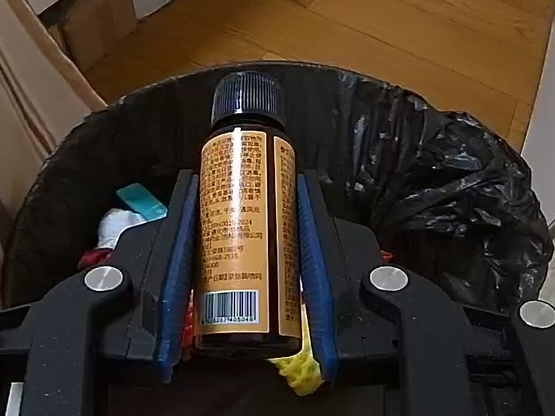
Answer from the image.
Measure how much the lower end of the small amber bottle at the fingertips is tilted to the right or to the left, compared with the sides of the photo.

To the right by 1°

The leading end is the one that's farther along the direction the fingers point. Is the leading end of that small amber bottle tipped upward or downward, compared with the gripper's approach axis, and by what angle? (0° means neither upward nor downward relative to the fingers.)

Upward by 34°

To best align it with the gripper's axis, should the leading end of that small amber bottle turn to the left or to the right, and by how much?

Turn it to the right by 1°

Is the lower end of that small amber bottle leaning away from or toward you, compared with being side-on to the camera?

Toward me

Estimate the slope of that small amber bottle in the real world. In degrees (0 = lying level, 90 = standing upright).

4°

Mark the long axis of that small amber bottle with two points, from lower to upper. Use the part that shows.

249,360 and 244,70

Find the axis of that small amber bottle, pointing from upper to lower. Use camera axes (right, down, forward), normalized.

[0.05, 0.91, -0.41]

